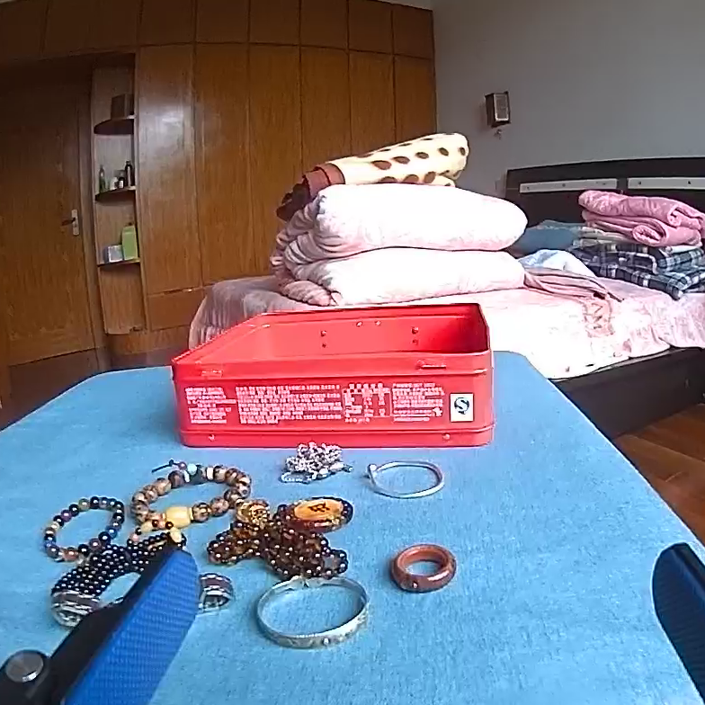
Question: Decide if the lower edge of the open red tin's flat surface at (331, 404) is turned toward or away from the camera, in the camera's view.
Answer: away from the camera

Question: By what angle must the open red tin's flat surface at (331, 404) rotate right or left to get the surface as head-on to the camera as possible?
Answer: turn it right by 13°

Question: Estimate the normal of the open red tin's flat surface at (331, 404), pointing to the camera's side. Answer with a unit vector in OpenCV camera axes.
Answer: [-0.19, 0.20, -0.96]

